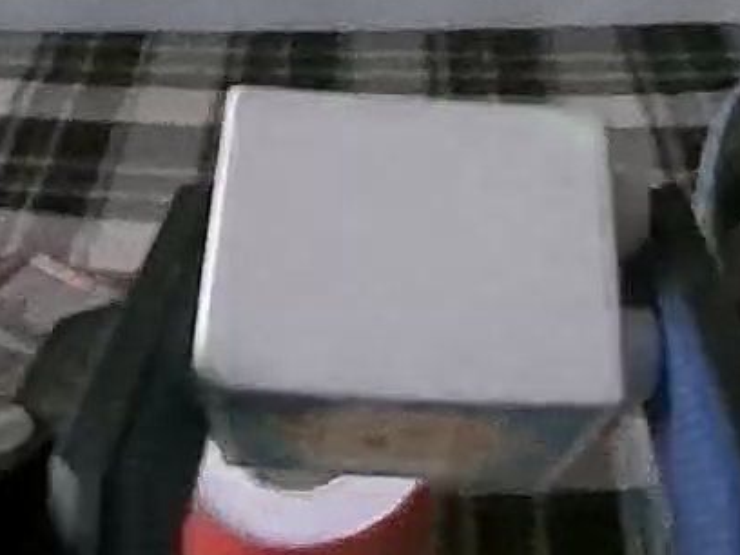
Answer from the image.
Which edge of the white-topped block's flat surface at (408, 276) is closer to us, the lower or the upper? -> lower
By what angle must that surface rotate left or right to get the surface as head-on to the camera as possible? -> turn it 2 degrees left
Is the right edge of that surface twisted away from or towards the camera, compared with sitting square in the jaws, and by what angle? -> 2 degrees away
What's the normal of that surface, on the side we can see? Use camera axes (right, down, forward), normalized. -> x=0.00, y=-0.42, z=-0.91
